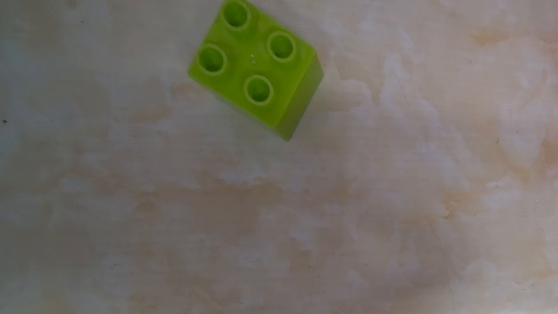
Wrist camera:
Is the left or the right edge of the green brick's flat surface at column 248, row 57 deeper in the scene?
Left.
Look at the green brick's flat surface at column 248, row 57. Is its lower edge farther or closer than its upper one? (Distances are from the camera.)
Closer.
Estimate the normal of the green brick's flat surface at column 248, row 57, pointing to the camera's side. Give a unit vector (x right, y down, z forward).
[-0.22, -0.13, -0.97]
